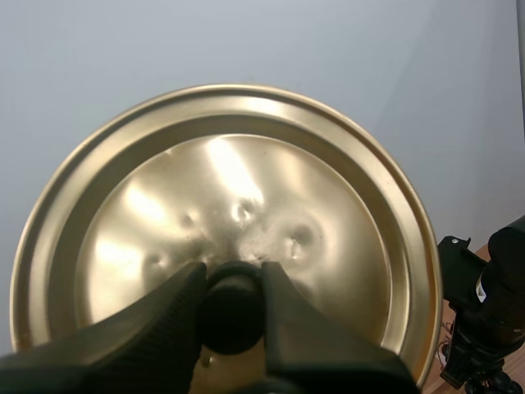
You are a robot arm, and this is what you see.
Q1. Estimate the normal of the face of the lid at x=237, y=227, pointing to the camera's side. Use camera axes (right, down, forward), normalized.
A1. x=0.00, y=0.00, z=-1.00

